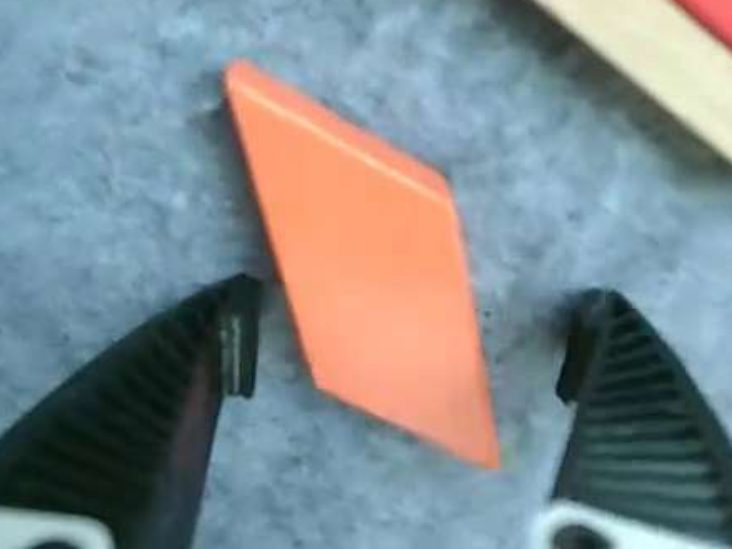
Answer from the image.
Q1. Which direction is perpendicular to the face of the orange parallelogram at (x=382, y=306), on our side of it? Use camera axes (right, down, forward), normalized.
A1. x=0.06, y=0.54, z=-0.84

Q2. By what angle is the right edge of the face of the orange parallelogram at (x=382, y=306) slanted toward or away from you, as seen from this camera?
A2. 5 deg away from me.

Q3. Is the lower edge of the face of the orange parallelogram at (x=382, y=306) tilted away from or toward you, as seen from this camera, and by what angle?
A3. 35 deg away from me.

